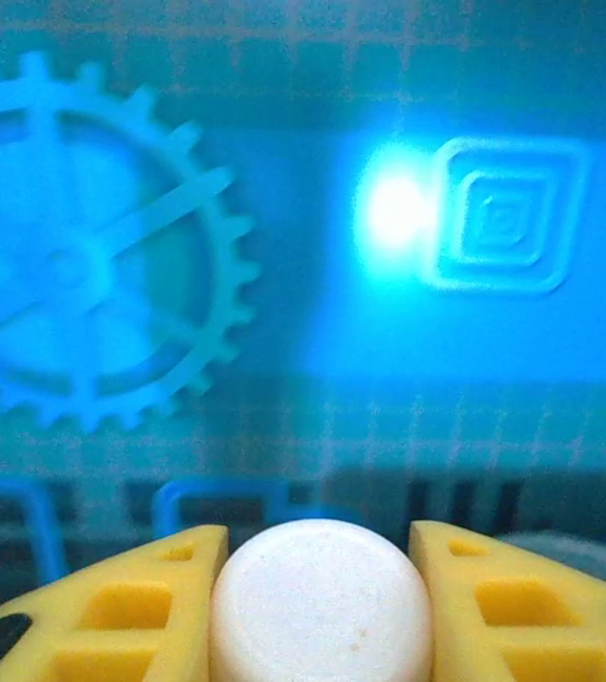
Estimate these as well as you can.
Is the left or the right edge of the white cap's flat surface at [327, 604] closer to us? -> The left edge.
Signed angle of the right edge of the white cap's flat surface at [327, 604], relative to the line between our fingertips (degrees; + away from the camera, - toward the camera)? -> 7
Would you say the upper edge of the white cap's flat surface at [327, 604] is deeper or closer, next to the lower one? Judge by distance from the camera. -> Deeper.
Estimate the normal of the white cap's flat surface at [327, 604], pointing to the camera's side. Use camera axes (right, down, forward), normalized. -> (0.10, -0.86, -0.50)
